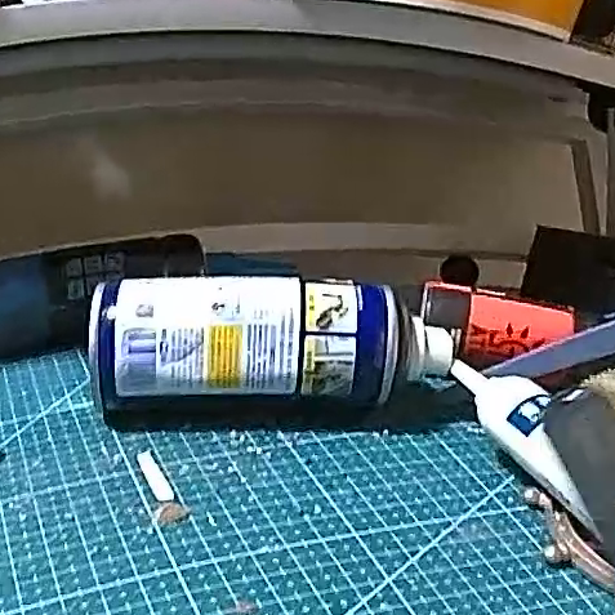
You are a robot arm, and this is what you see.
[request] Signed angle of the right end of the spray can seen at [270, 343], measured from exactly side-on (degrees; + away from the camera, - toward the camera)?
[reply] 5
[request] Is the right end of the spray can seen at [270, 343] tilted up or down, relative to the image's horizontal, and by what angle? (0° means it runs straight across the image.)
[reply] Down by 2 deg.
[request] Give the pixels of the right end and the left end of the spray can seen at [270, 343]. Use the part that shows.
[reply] [453, 357] and [87, 344]
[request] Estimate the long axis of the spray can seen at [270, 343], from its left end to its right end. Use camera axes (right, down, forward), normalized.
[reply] [0.99, 0.07, 0.12]
